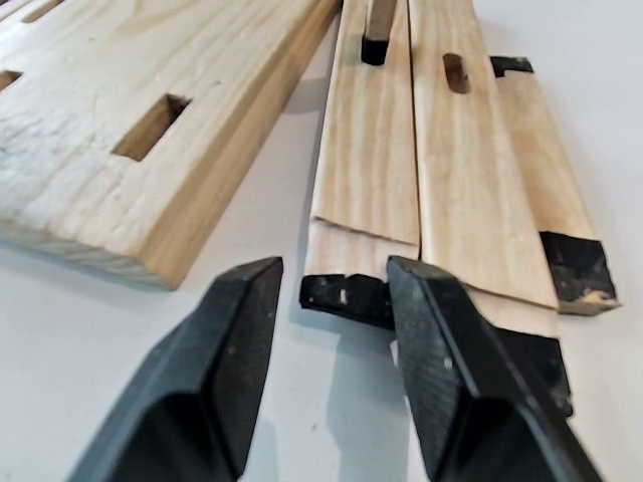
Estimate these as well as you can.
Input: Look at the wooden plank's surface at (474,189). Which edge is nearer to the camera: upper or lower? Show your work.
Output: Normal (right, down, forward): [0.04, -0.49, -0.87]
Result: lower
